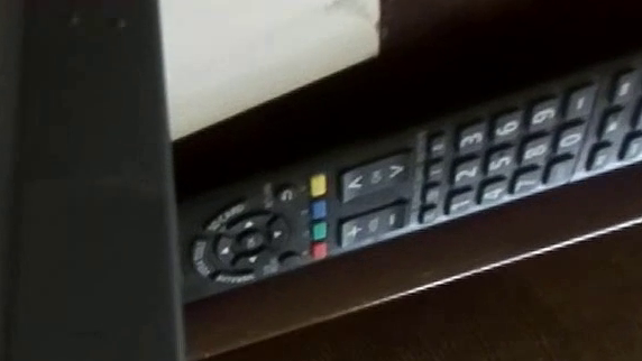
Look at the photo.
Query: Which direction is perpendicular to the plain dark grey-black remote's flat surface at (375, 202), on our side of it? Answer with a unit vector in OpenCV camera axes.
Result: x=0.36, y=0.56, z=-0.74
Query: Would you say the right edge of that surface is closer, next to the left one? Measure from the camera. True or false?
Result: false
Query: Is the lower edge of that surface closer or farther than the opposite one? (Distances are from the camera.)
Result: farther
